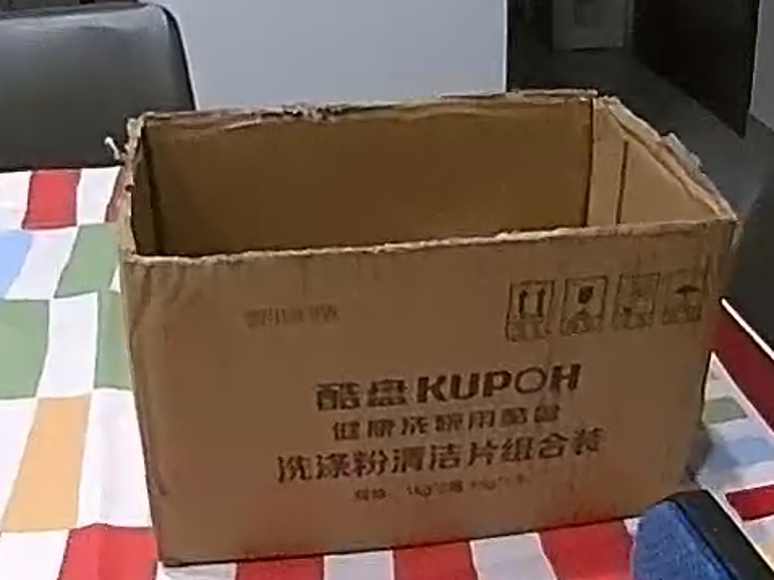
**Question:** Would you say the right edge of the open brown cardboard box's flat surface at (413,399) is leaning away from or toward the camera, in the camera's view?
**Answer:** away from the camera

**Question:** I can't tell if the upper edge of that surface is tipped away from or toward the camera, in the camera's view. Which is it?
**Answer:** toward the camera

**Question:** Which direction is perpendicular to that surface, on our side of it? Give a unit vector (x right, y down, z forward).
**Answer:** [0.16, 0.51, -0.84]

